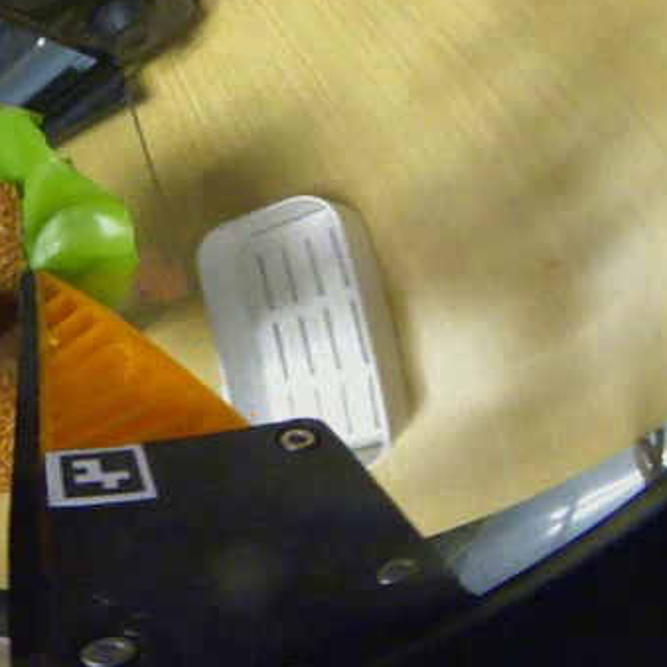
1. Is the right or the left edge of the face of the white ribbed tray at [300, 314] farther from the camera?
left
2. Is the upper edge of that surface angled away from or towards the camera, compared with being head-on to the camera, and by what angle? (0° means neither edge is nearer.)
8° towards
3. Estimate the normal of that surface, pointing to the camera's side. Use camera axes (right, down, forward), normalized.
[-0.18, 0.16, -0.97]
